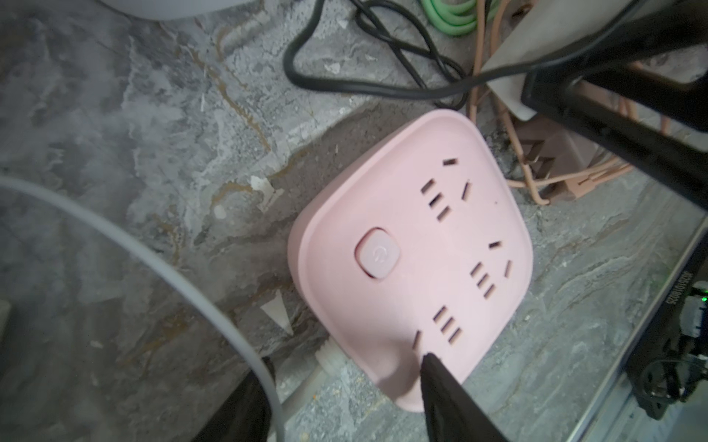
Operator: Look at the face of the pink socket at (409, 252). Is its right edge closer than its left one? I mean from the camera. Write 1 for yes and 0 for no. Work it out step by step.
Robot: Normal (right, down, forward): x=0.36, y=0.03, z=-0.93
Result: 0
